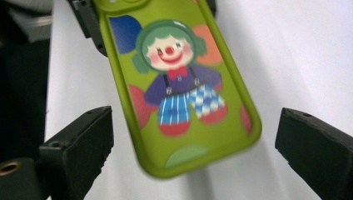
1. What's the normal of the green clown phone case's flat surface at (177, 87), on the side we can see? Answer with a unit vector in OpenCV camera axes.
[0.02, -0.24, -0.97]
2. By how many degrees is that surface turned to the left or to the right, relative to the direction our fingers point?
Right by 1 deg
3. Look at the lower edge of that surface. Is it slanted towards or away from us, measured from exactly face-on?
Towards
